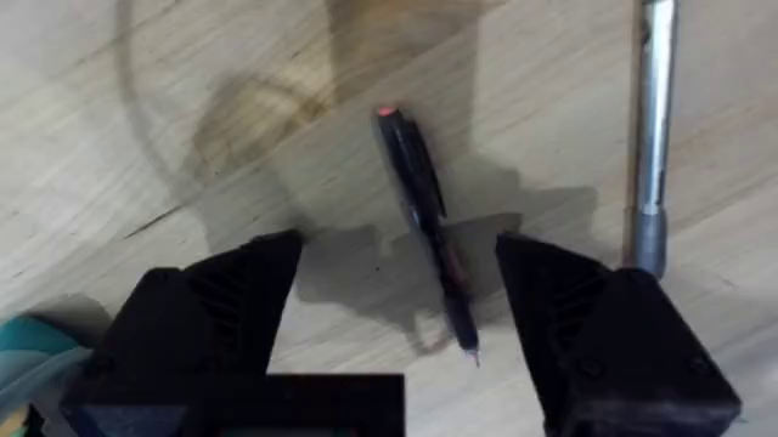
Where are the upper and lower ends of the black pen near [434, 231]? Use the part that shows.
[393, 103] and [477, 365]

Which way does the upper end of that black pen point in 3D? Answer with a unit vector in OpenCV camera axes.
x=-0.31, y=-0.85, z=-0.42

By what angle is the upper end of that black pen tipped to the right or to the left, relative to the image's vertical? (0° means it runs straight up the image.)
To the left by 18°.

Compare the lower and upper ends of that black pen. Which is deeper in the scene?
The lower end.

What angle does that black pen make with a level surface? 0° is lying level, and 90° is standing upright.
0°.

